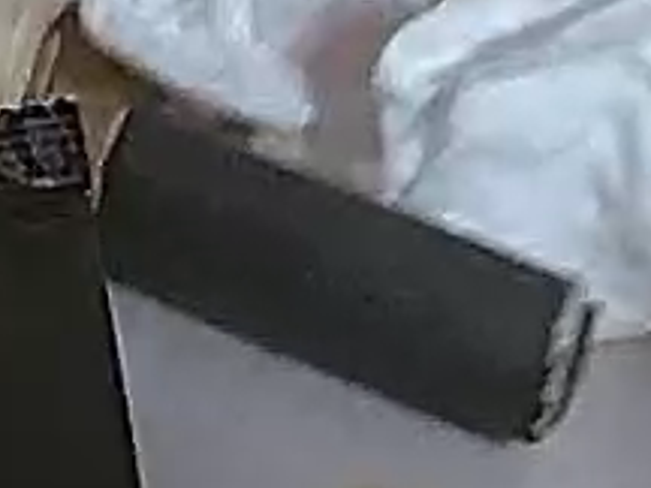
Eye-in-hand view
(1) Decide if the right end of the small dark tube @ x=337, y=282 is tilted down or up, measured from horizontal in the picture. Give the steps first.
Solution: Ends: right x=574, y=388; left x=98, y=176
Result: down
